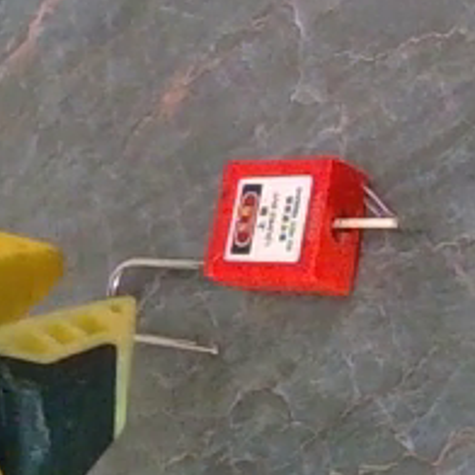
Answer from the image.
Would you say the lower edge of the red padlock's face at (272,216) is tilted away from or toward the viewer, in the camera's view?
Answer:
toward the viewer
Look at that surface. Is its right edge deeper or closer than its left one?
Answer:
closer
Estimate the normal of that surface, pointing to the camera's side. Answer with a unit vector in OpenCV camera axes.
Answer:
x=-0.63, y=-0.27, z=-0.72
